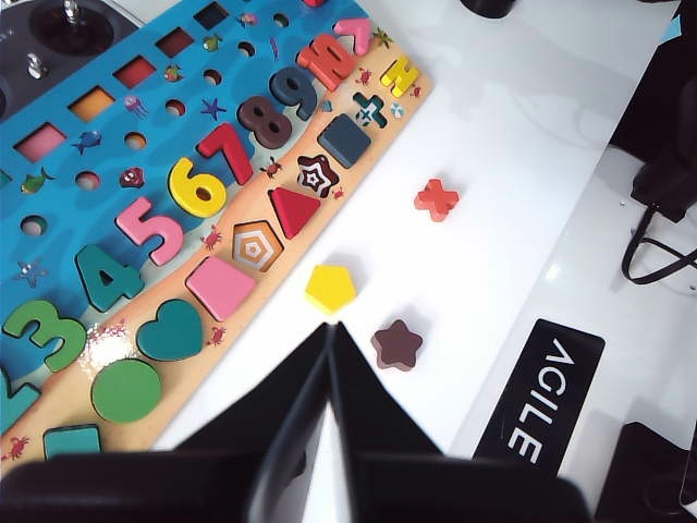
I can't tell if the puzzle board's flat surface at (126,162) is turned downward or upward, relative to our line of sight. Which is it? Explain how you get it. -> Normal (right, down, forward): x=0.43, y=-0.28, z=-0.86
Result: Up.
